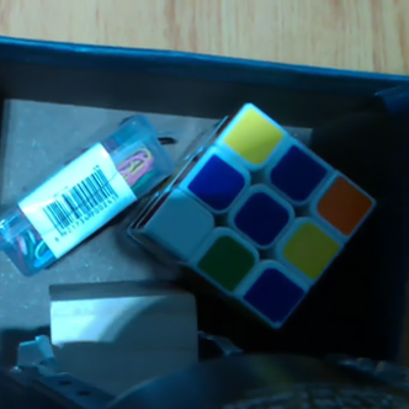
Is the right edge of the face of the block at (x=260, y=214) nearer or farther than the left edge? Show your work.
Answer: Normal (right, down, forward): (0.27, -0.06, -0.96)
Result: farther
